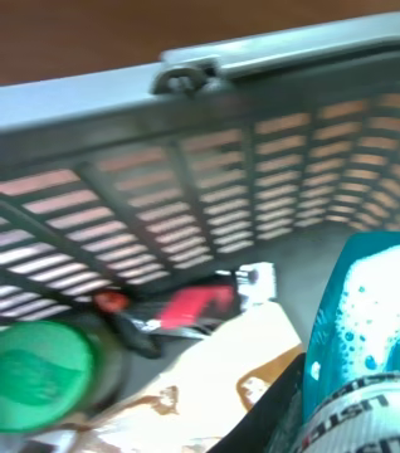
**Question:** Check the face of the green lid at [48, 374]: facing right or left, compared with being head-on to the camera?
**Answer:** Left

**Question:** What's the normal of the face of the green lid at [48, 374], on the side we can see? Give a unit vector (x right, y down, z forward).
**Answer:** [-0.10, -0.23, -0.97]

